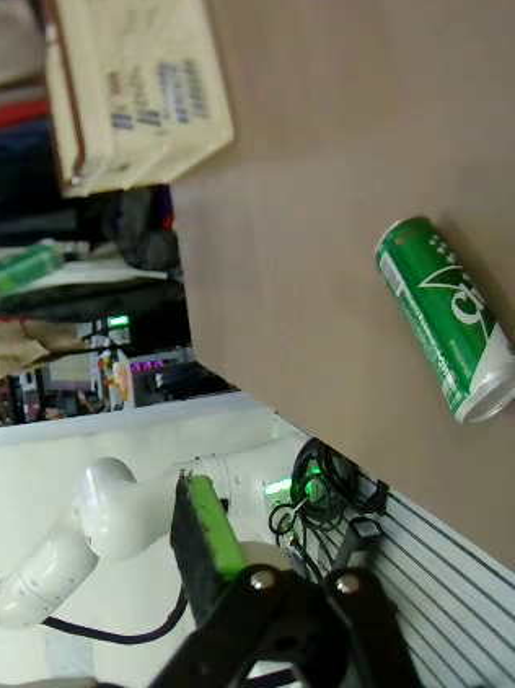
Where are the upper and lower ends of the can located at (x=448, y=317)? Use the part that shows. (x=393, y=226) and (x=496, y=412)
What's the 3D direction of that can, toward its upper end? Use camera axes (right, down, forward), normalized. (-0.30, -0.79, 0.54)
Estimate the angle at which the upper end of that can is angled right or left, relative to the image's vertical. left by 29 degrees
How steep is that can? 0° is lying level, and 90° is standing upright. 2 degrees
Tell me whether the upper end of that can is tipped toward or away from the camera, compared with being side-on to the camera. away
